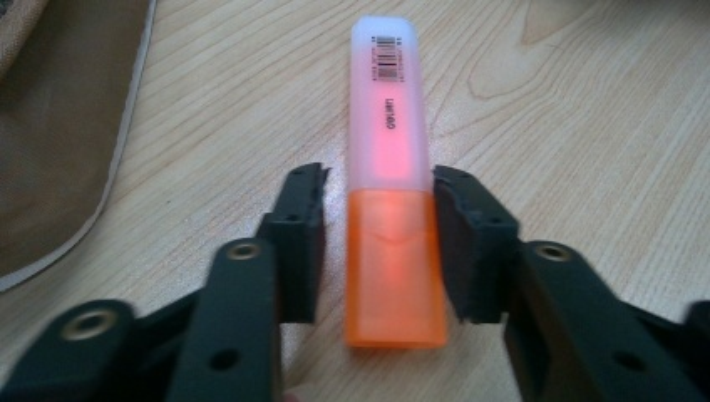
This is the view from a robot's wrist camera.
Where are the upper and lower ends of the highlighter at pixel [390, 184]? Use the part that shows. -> [381, 15] and [398, 347]
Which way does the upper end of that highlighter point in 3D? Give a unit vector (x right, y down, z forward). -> (0.00, -0.88, 0.48)
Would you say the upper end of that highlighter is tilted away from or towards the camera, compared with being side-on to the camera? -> Away.
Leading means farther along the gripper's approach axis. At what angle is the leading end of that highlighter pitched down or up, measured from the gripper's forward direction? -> Up by 44°.
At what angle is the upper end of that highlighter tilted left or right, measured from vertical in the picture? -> Left by 3°.
